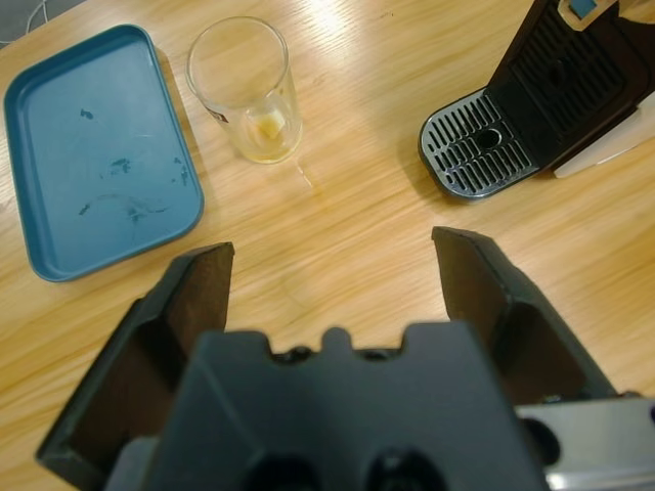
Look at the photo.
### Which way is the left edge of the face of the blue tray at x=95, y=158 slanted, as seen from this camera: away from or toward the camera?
away from the camera

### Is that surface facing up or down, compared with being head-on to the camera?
up

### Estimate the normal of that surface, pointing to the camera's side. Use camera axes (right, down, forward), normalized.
(-0.08, -0.20, -0.98)

